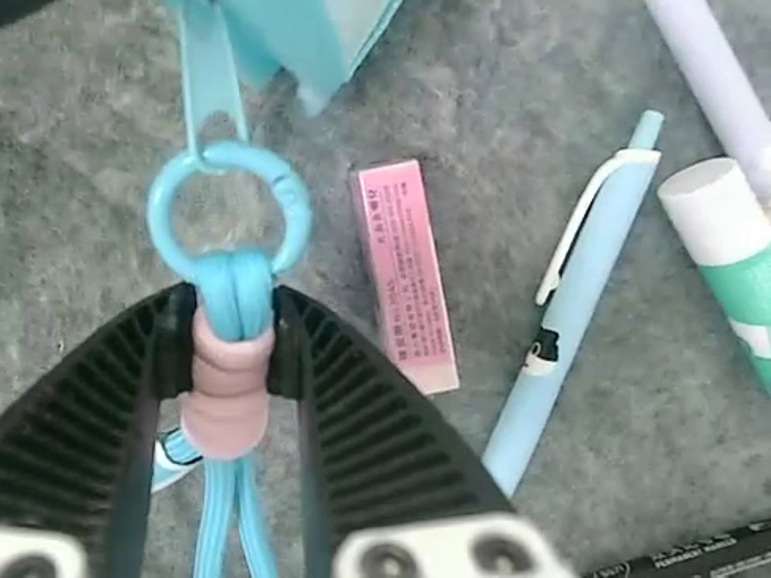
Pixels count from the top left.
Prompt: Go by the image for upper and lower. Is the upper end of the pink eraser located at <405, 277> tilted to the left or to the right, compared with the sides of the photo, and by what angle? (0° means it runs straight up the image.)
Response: 11° left

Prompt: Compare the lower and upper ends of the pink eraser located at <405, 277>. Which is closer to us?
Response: Upper

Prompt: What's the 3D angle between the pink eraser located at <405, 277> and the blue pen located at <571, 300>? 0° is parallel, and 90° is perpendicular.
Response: 34°

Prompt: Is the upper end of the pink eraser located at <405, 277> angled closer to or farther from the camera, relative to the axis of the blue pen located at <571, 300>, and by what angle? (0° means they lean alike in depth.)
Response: 7° closer

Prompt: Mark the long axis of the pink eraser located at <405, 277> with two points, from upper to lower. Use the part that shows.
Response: <383, 165> and <429, 394>

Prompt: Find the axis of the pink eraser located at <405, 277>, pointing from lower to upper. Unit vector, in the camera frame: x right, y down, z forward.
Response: [-0.18, -0.97, -0.16]

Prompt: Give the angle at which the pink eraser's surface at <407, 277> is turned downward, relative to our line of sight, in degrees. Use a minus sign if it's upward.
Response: 7

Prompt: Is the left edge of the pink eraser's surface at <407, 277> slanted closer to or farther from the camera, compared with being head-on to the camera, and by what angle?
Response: 10° closer

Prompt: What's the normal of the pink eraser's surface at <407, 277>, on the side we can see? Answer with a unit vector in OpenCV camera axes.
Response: [0.15, 0.13, -0.98]

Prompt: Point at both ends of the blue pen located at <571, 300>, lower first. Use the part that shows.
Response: <495, 488> and <649, 110>

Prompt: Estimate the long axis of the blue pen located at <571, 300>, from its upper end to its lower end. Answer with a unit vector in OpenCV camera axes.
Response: [-0.38, 0.92, 0.06]

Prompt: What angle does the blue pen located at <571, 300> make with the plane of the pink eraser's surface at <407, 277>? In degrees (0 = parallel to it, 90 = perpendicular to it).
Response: 0°

